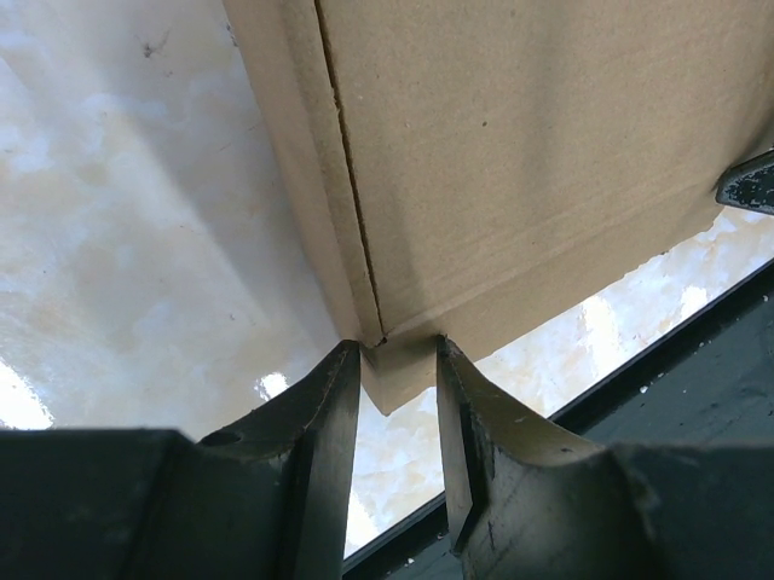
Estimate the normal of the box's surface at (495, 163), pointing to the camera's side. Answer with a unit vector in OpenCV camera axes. [0.48, 0.57, -0.67]
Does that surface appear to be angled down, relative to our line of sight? yes
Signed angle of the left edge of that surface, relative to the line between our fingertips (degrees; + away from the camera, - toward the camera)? -30
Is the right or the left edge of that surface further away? right
